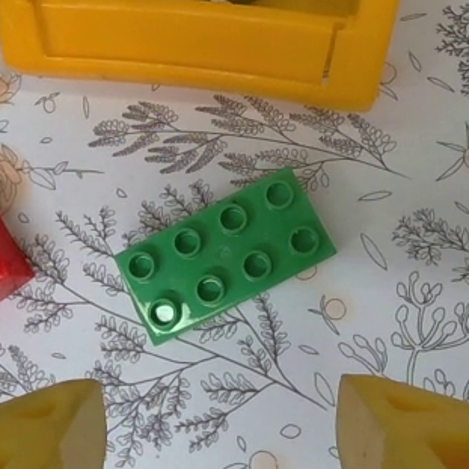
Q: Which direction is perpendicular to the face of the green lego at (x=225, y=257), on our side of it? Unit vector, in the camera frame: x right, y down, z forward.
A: x=-0.09, y=-0.11, z=-0.99
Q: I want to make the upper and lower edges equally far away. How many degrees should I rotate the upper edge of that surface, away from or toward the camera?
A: Turn it toward the camera by 4 degrees
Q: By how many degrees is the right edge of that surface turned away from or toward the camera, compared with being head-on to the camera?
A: Toward the camera by 6 degrees
